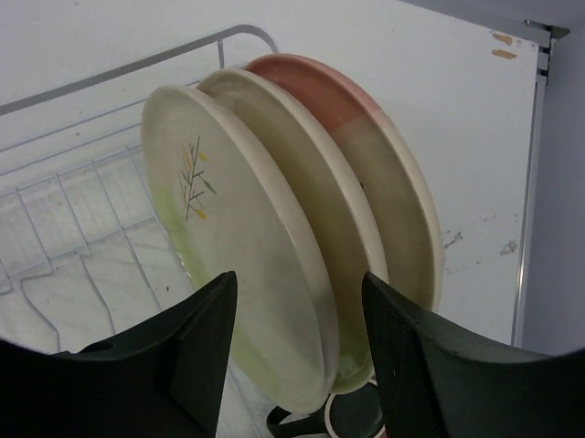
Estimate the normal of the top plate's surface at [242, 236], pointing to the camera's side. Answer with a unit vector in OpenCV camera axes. (-0.79, 0.37, -0.49)
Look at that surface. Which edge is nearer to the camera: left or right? The right edge.
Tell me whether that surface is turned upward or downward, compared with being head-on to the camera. Downward.
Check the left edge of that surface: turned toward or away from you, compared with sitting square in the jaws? Away from me.
